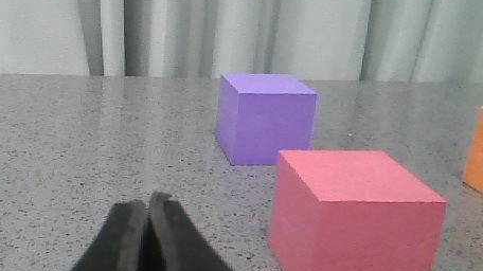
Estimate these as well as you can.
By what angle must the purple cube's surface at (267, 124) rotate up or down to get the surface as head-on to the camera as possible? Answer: turn it up by 21°
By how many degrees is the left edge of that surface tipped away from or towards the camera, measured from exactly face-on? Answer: towards the camera by 18°
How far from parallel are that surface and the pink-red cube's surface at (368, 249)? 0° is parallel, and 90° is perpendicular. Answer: 2°
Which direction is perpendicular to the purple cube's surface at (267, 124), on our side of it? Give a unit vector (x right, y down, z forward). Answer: x=0.25, y=0.37, z=-0.90
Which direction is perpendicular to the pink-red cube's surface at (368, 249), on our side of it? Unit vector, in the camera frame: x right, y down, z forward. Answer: x=0.21, y=0.36, z=-0.91
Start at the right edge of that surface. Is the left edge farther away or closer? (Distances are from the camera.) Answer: closer
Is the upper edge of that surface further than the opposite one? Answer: nope
